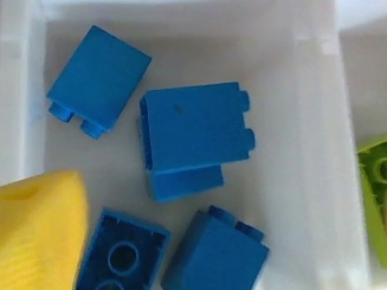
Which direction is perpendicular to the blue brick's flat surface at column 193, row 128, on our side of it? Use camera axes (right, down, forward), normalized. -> x=0.20, y=-0.03, z=-0.98
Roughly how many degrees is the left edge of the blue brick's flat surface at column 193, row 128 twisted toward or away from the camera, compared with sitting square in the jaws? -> Toward by 16 deg.
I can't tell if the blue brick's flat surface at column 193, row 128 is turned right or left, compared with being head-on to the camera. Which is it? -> Right.
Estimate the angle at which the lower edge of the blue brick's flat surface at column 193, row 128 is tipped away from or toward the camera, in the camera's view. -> Toward by 4 deg.
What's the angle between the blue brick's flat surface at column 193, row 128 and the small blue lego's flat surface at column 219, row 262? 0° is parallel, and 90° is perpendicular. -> 1 deg.
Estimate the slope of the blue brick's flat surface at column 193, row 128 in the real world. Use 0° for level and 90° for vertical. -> 1 deg.
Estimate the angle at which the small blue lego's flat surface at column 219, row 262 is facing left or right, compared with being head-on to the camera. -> Right by 14 deg.
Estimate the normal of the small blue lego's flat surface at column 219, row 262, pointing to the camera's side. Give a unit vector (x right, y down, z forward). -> x=0.19, y=-0.03, z=-0.98
